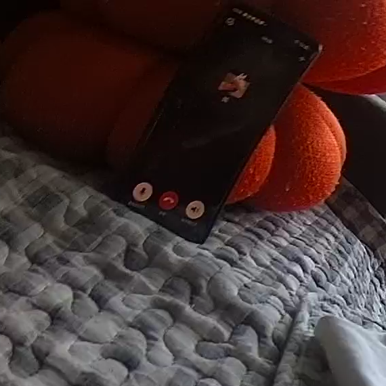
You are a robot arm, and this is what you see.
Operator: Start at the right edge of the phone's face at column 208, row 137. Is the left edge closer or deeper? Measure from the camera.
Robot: Closer
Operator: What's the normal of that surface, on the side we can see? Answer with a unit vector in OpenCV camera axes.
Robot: (0.15, 0.19, -0.97)
